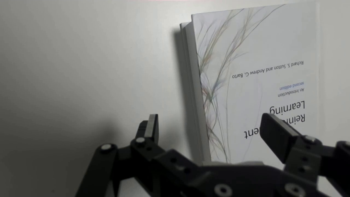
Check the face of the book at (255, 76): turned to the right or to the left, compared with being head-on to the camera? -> to the right
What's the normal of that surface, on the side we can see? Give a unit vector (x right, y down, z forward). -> x=0.29, y=0.14, z=-0.95
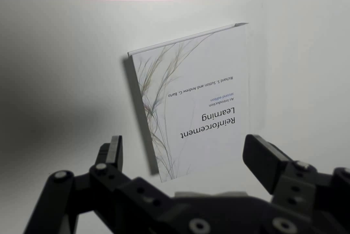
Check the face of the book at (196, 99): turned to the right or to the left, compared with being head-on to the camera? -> to the right
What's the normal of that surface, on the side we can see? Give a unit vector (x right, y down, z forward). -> x=0.34, y=0.37, z=-0.86
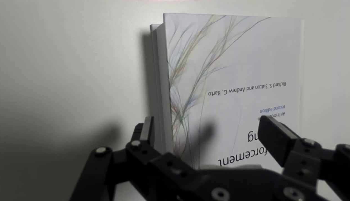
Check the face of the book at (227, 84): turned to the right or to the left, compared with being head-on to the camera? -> to the right
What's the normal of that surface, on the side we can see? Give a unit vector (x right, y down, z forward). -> x=0.41, y=0.12, z=-0.91
